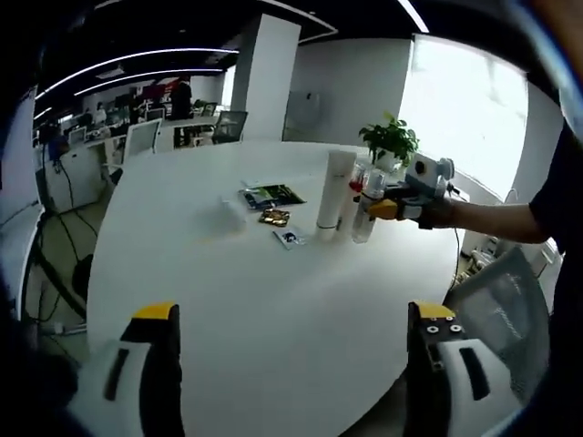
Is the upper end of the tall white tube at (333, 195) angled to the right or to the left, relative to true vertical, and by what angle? left by 2°
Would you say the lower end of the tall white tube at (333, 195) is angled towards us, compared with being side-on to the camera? nope
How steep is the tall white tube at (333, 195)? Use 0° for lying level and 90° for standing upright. 88°
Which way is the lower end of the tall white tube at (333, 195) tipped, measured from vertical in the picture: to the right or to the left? left
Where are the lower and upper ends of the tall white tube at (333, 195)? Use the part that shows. (322, 240) and (343, 149)
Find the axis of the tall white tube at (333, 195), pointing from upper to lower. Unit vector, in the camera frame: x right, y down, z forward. x=-0.12, y=0.85, z=0.52
